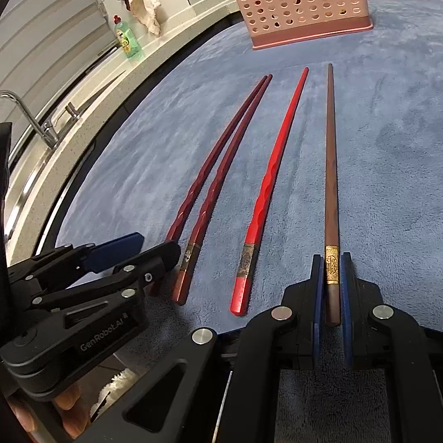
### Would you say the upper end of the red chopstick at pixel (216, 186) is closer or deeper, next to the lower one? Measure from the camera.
Deeper.

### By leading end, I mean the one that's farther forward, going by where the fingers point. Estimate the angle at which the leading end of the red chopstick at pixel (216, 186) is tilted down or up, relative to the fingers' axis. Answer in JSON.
{"direction": "up", "degrees": 42}

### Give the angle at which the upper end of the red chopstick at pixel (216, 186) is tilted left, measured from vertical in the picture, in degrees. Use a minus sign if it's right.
-22

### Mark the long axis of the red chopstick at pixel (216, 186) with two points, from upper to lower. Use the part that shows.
(271, 74) and (177, 304)

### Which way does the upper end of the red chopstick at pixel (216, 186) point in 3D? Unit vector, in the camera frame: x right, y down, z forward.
[0.30, -0.87, 0.39]

